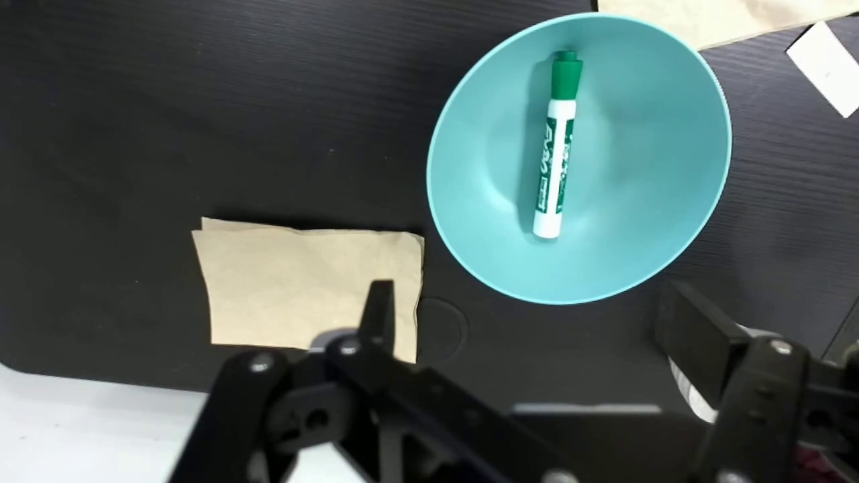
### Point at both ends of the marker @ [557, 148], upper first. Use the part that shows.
[568, 51] and [546, 238]

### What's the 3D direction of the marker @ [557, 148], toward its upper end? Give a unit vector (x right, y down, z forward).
[0.01, -0.91, -0.42]

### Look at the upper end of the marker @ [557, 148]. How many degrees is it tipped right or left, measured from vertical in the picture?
7° right

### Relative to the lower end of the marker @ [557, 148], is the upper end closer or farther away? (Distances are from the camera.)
closer

